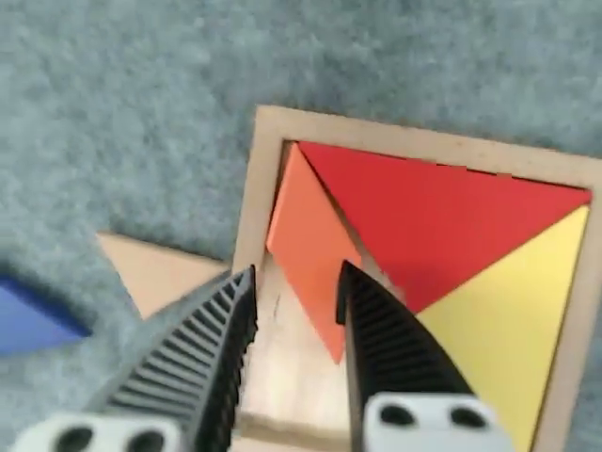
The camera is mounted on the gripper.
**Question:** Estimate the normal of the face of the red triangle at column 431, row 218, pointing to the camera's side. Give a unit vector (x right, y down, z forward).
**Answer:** x=-0.06, y=0.05, z=-1.00

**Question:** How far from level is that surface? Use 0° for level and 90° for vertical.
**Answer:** 1 degree

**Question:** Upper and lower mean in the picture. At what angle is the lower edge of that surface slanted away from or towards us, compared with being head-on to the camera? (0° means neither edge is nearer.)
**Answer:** Away by 2 degrees

